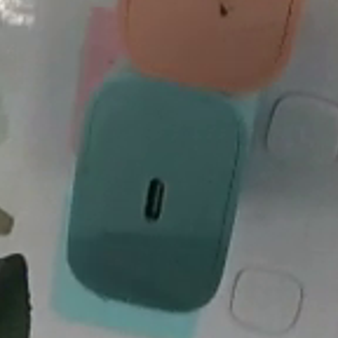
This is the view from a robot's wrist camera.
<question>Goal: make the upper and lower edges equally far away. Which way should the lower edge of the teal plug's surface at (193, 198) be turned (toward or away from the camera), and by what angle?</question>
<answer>Turn it toward the camera by 22 degrees</answer>
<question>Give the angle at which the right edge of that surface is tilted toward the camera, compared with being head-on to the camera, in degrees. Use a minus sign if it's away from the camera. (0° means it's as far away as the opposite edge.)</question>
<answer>8</answer>
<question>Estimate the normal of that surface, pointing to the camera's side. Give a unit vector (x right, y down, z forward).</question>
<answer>x=-0.15, y=0.35, z=-0.93</answer>
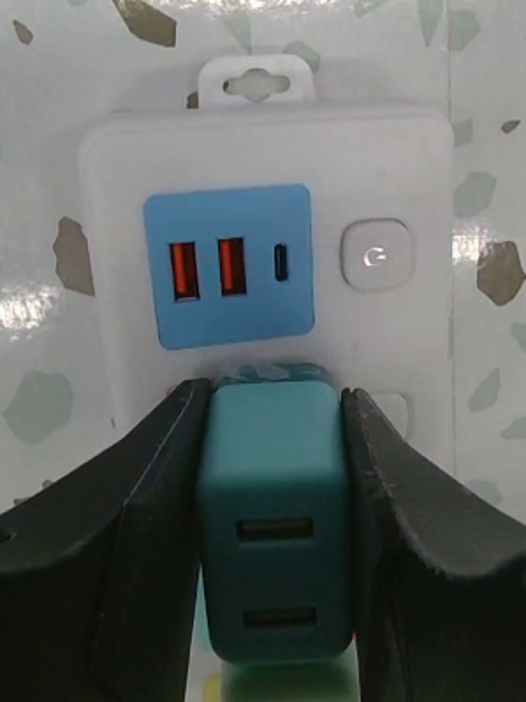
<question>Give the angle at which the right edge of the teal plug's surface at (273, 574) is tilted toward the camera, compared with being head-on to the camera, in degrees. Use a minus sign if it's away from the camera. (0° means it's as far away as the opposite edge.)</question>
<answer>-4</answer>
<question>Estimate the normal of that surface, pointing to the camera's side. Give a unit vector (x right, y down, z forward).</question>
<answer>x=0.04, y=0.31, z=-0.95</answer>
